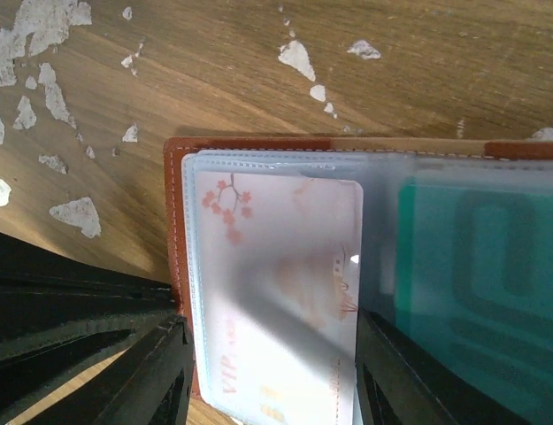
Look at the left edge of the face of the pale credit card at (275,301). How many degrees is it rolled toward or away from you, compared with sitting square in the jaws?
28 degrees away from me.
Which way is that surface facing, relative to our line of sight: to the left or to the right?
To the left.
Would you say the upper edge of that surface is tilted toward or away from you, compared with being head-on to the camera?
Toward me.
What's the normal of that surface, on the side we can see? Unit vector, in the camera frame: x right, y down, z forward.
(-0.45, 0.20, -0.87)
